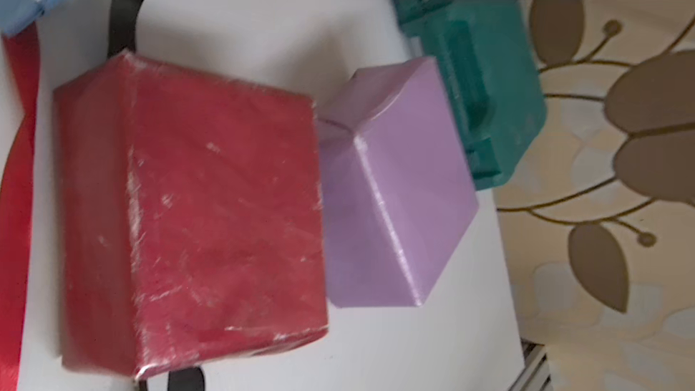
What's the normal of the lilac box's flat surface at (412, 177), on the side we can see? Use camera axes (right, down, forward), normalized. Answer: x=0.80, y=-0.09, z=-0.59
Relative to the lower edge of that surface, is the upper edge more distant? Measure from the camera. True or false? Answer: true
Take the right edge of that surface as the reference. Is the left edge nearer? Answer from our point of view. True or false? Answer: true
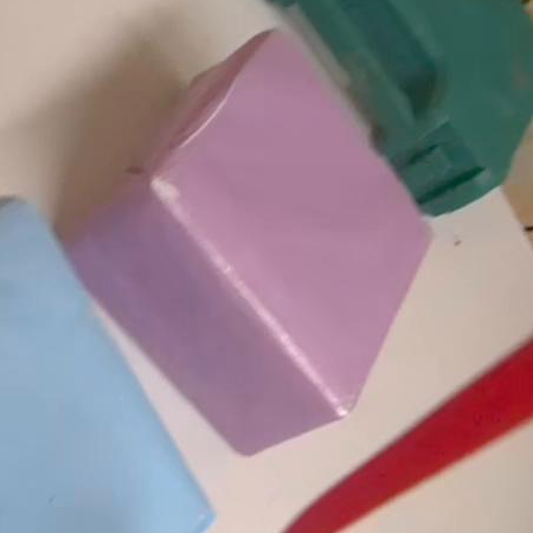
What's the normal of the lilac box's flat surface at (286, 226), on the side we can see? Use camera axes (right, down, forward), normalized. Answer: x=0.64, y=-0.31, z=-0.70
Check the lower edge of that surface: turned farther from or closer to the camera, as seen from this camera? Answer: closer
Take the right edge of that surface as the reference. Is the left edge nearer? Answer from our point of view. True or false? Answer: true
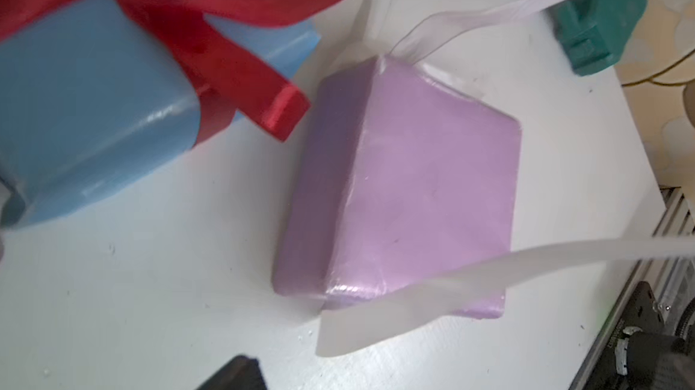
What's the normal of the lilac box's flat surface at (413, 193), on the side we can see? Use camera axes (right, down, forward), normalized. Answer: x=0.42, y=-0.08, z=-0.90
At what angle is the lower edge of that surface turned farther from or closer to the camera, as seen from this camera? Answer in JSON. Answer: {"direction": "closer", "degrees": 6}
